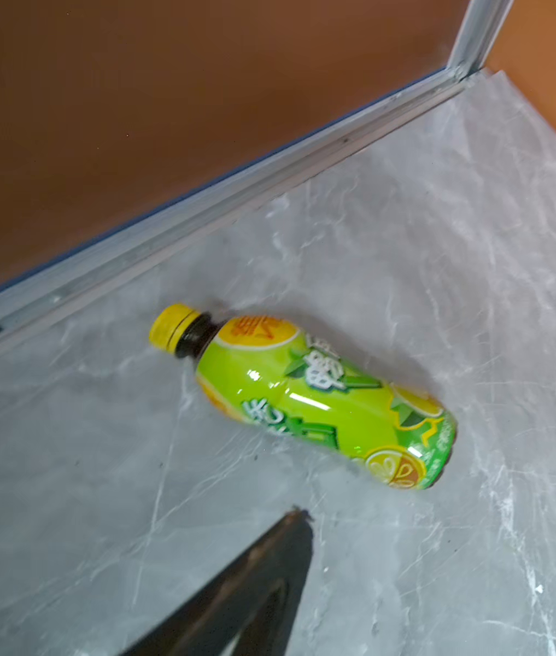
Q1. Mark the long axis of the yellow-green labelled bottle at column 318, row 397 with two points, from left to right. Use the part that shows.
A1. column 156, row 319 and column 447, row 459

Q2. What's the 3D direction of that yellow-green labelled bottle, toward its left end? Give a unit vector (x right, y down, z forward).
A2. (-0.85, -0.48, 0.21)

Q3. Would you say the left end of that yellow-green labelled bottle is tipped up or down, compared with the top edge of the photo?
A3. Up

